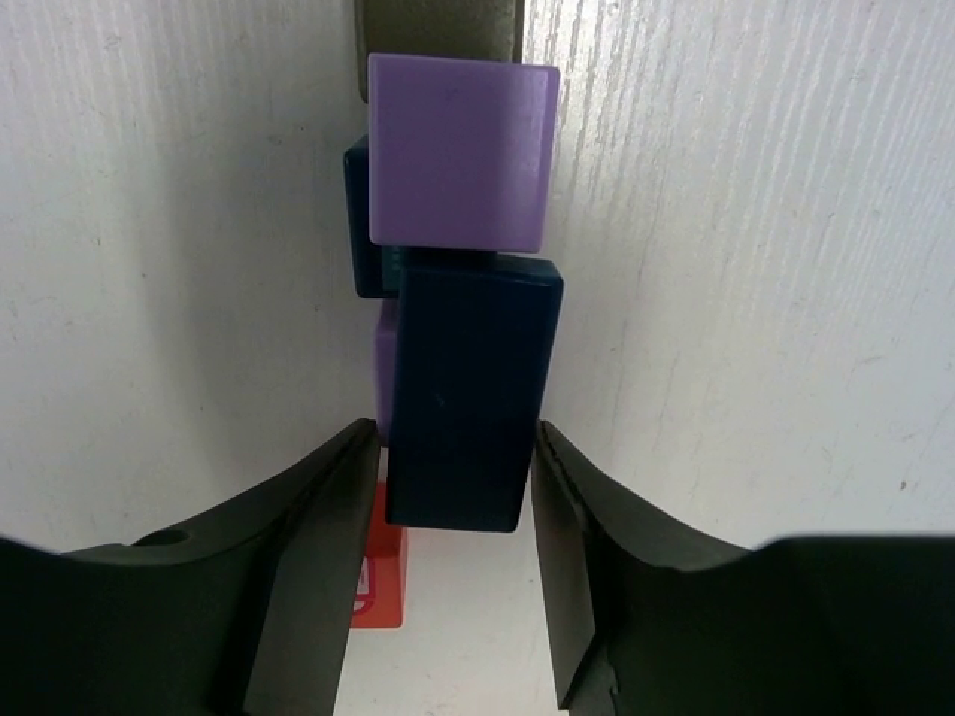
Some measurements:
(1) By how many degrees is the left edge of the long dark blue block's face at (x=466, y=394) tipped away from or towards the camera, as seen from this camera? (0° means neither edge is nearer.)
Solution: towards by 1°
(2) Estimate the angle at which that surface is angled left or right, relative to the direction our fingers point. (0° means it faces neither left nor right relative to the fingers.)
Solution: right by 3°
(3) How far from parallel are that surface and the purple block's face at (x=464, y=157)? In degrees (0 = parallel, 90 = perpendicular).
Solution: 5°
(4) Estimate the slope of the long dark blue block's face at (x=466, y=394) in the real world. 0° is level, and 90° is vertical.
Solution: 1°
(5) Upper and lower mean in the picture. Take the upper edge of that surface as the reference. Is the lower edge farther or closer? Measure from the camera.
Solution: farther
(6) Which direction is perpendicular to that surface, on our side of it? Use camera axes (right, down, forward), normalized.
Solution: (0.04, 0.43, -0.90)
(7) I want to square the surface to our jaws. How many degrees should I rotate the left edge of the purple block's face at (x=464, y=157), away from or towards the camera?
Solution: 0°
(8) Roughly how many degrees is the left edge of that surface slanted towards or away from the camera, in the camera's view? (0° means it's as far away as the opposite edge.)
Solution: away by 1°
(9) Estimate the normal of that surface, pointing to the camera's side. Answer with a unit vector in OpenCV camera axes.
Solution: (0.00, 0.36, -0.93)
